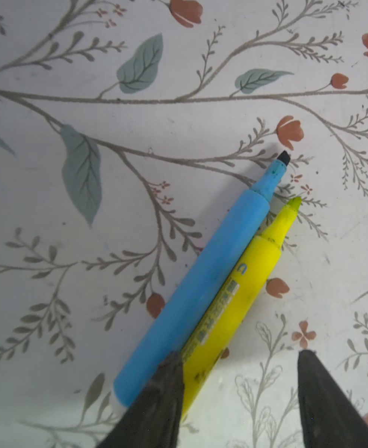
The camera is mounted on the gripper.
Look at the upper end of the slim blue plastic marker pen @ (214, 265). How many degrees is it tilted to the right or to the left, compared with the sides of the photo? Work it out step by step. Ends: upper (287, 153); lower (121, 405)
Result: Right by 33°
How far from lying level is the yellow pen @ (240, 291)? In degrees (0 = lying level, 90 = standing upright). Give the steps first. Ends: lower (169, 406); upper (298, 196)
Axis, upper to lower (right, down, forward): [-0.59, 0.80, -0.08]
Up: [-0.01, -0.05, -1.00]
Result: 3°
